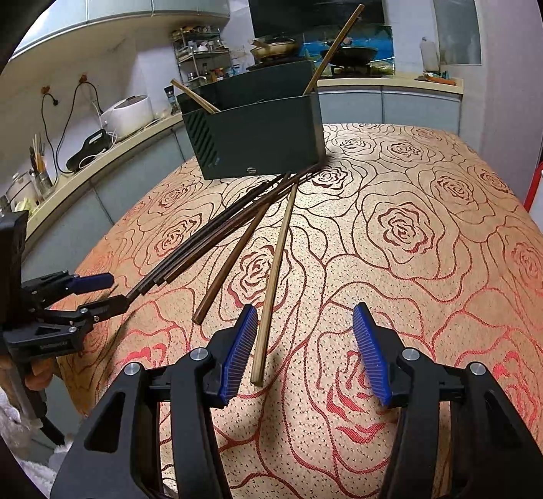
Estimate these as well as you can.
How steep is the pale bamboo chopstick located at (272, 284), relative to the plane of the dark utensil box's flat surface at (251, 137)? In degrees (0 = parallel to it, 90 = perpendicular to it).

79°

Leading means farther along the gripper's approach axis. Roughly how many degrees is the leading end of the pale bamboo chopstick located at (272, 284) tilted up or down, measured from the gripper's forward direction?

28° up

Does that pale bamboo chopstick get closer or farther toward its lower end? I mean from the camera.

closer

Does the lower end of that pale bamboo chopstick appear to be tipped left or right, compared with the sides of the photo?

left

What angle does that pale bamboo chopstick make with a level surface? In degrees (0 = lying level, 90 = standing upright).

1°

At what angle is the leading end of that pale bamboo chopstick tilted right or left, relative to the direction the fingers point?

4° right

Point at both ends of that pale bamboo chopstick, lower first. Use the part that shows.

(254, 385) and (294, 182)

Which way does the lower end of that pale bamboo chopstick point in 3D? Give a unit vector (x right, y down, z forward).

[-0.17, 0.67, -0.72]

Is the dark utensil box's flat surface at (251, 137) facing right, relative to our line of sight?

no

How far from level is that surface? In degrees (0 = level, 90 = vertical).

88°

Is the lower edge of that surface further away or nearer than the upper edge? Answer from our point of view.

further away

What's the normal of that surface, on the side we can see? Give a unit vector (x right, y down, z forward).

[-0.33, 0.71, -0.62]

